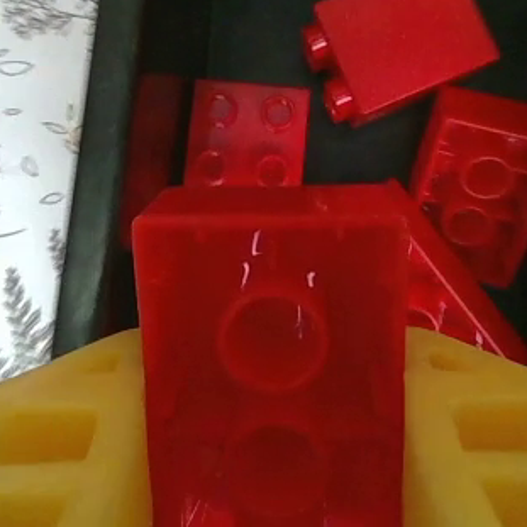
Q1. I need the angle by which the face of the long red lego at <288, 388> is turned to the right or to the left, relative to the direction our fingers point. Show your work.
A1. Normal (right, down, forward): [-0.04, 0.25, -0.97]
Fingers: [0.00, -0.62, 0.79]
Result: 2° left

